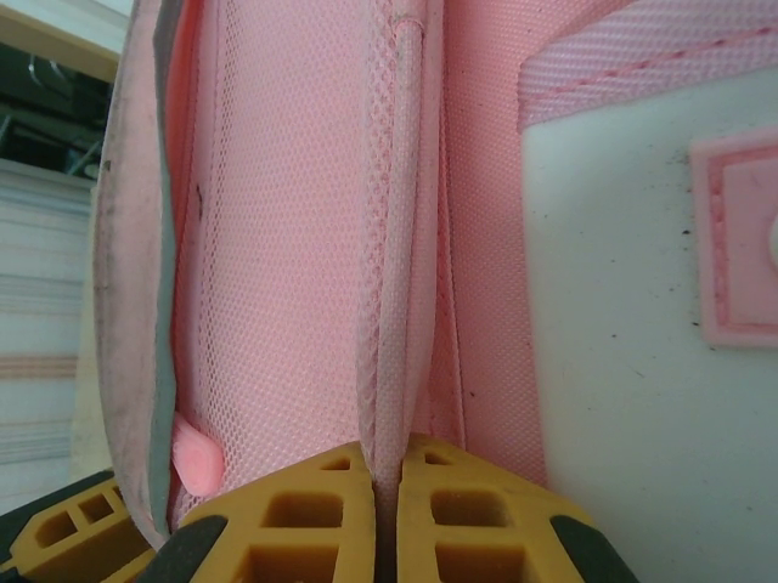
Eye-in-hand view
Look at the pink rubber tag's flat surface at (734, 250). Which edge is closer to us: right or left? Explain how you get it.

Normal (right, down, forward): (-0.71, 0.02, -0.70)
Result: right

